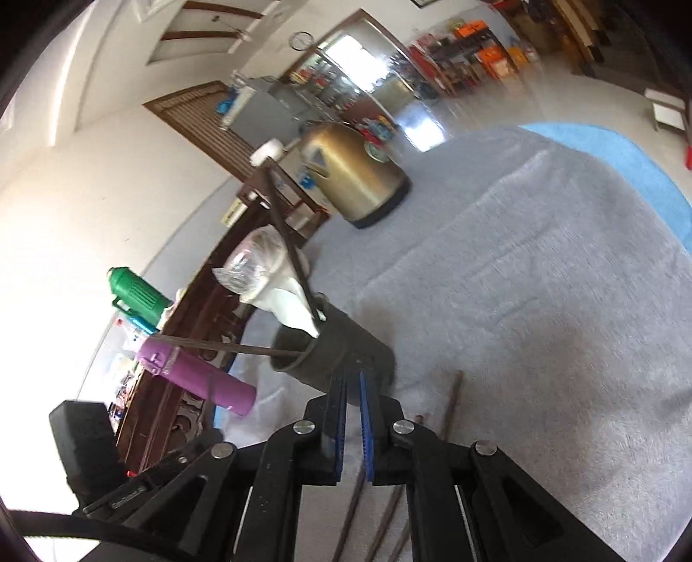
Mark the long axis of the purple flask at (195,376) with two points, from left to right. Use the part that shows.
(140,344) and (253,403)
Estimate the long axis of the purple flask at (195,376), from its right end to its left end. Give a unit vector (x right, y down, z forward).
[-0.68, -0.56, -0.47]
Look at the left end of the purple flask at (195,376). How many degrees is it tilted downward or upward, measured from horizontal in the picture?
28 degrees up.
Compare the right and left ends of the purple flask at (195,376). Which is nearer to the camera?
Left.
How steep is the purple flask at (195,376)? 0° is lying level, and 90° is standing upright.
89 degrees.
